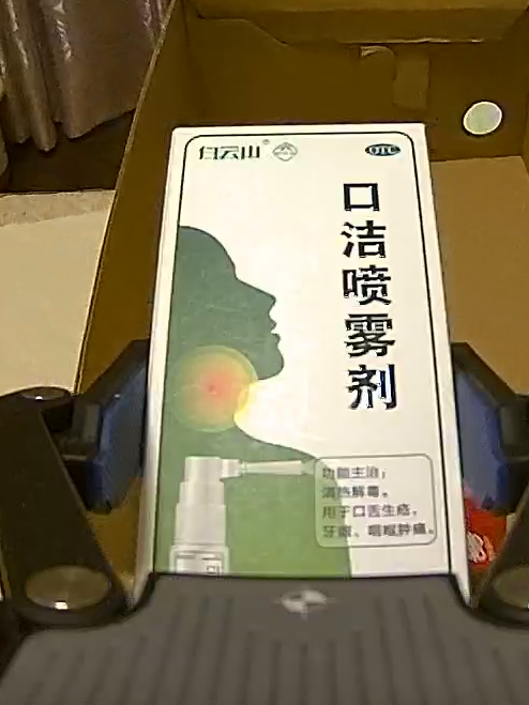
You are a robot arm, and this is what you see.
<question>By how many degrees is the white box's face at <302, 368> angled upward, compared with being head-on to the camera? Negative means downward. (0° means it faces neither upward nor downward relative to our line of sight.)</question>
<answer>21</answer>
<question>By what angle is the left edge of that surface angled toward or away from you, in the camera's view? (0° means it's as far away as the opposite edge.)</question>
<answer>0°</answer>
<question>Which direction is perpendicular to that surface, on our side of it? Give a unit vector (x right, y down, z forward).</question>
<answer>[-0.04, -0.38, -0.92]</answer>
